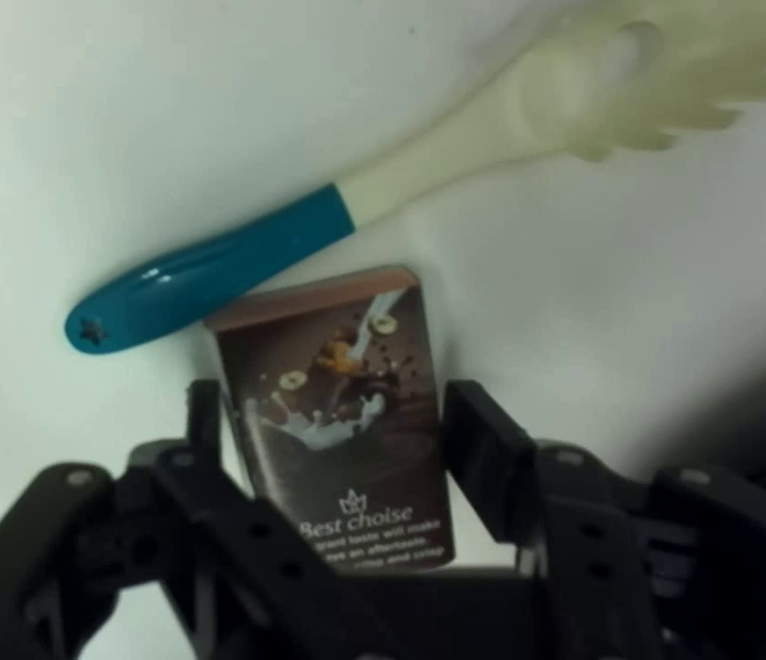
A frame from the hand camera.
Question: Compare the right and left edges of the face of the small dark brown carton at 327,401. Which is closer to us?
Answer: Left.

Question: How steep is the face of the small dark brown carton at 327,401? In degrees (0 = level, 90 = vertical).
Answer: 7 deg.

